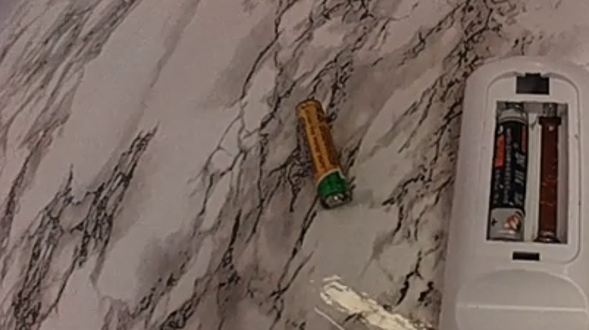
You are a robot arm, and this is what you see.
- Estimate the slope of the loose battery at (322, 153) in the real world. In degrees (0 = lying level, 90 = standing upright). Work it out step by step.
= Ends: upper (306, 100); lower (338, 206)
Axis, lower to upper (right, down, forward): [-0.21, -0.78, 0.59]
Up: [-0.41, -0.48, -0.77]
Result: 1 degree
